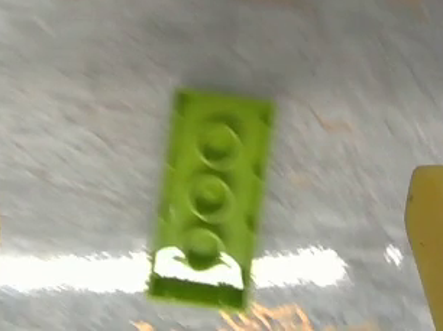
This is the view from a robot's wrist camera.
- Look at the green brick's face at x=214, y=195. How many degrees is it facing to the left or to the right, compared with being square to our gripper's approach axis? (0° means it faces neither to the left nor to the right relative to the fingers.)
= To the left by 3°.
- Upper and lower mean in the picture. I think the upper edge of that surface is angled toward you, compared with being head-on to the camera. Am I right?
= Yes.
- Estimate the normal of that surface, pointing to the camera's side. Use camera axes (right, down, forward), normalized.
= x=0.00, y=0.23, z=-0.97
